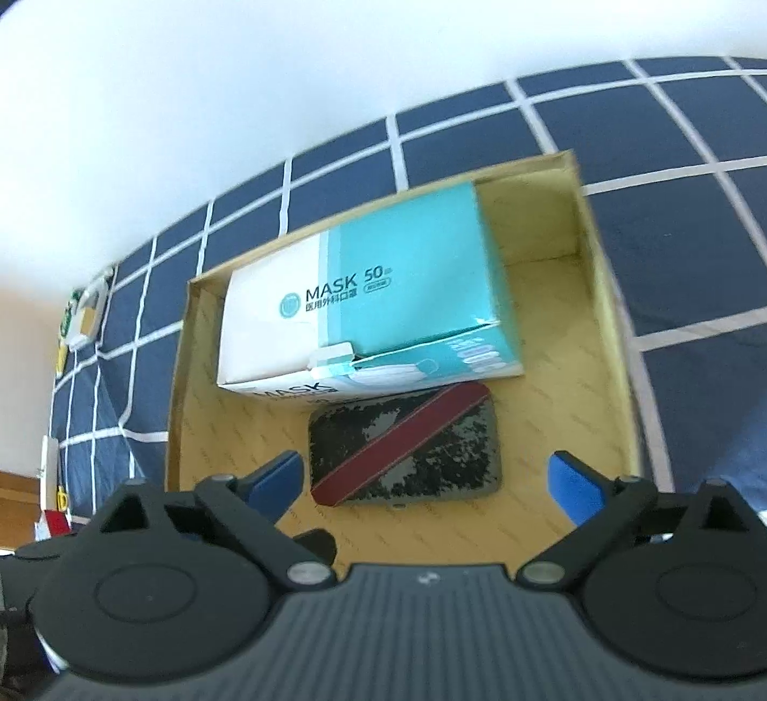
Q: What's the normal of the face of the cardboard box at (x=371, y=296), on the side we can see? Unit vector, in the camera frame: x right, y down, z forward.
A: [-0.47, -0.26, -0.84]
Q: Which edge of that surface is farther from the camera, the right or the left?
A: left
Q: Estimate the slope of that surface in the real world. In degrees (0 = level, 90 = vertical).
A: 3°
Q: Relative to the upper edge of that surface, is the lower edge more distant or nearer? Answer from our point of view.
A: nearer
